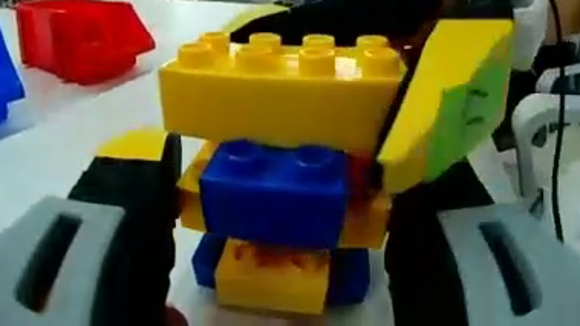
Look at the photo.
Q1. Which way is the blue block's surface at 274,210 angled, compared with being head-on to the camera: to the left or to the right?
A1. left

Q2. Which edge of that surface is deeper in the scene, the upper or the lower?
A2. lower

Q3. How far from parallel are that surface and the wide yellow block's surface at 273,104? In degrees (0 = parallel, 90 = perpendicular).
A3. 1 degree

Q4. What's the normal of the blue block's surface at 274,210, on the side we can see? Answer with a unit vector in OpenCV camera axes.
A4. [-0.15, 0.56, -0.82]

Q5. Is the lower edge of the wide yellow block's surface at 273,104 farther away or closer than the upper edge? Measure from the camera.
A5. farther away

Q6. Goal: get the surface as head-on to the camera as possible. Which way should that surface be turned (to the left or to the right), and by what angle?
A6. turn it right by 13 degrees

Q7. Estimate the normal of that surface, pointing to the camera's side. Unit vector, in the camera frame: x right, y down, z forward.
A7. [-0.15, 0.56, -0.81]

